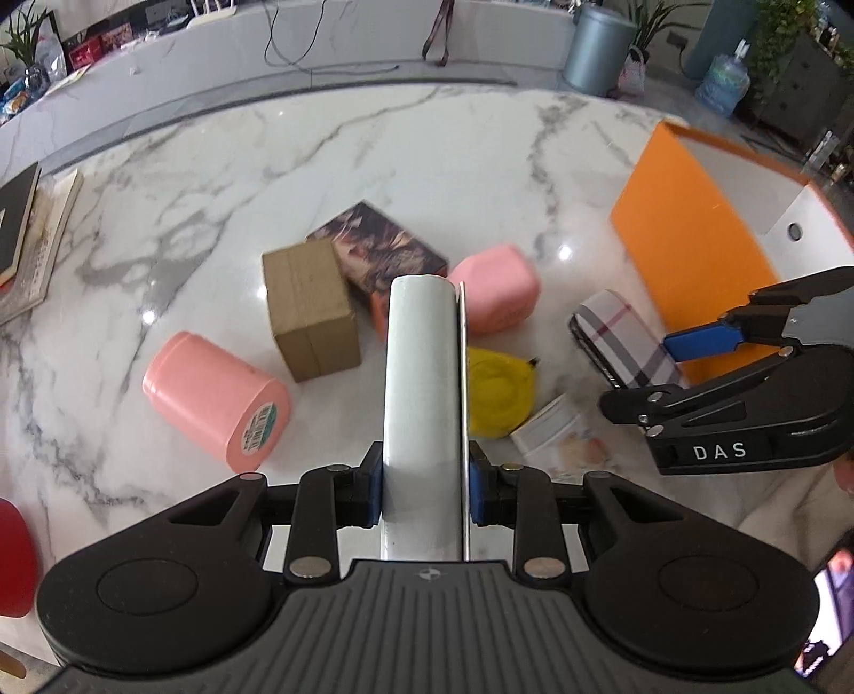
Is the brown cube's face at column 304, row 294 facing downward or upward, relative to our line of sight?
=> Up
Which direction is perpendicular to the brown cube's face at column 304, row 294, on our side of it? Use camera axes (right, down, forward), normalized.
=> x=0.07, y=-0.47, z=-0.88
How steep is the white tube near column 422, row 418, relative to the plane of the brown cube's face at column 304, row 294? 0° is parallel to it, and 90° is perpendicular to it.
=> 5 degrees
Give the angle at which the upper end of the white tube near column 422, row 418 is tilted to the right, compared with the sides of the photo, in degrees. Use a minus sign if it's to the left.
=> 0
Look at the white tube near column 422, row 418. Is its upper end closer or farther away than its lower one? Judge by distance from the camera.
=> Farther away
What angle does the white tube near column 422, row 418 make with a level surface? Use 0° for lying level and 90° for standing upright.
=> 5 degrees
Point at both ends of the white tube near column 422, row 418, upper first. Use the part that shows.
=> column 423, row 275 and column 422, row 561
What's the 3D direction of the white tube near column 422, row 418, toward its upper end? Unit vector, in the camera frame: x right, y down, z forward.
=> x=0.00, y=-0.92, z=0.40
